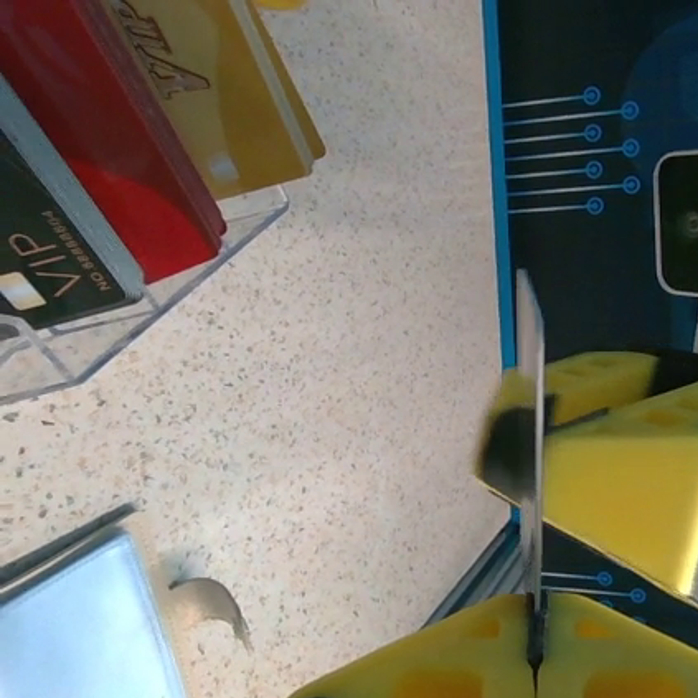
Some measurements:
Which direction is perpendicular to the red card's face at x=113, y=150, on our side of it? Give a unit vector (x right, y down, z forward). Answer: (0.28, 0.48, -0.84)
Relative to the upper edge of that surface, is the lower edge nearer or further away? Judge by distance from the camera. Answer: further away
